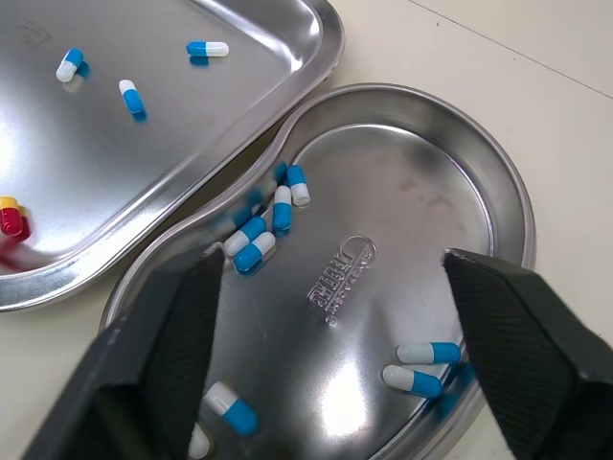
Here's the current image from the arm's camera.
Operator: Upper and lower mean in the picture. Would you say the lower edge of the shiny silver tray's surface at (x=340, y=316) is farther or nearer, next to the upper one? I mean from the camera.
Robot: nearer
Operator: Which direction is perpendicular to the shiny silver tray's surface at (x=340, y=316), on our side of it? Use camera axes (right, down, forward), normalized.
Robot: [0.03, -0.46, -0.89]
